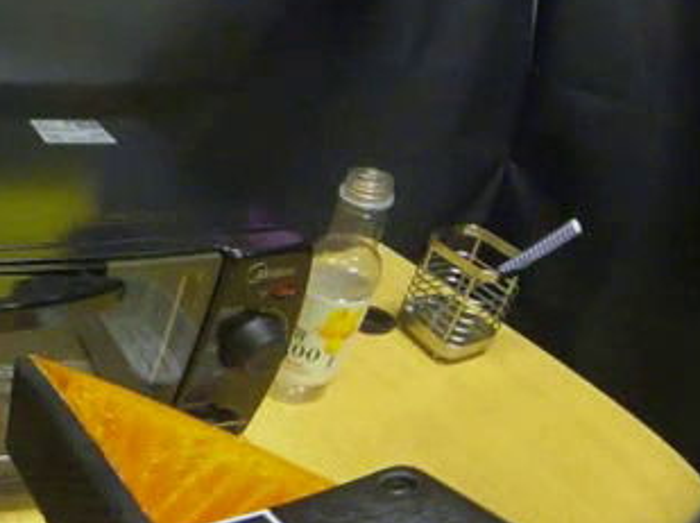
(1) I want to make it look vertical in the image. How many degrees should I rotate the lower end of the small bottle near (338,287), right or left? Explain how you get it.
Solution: Ends: lower (293,403); upper (371,167)
Result: turn it 18° right
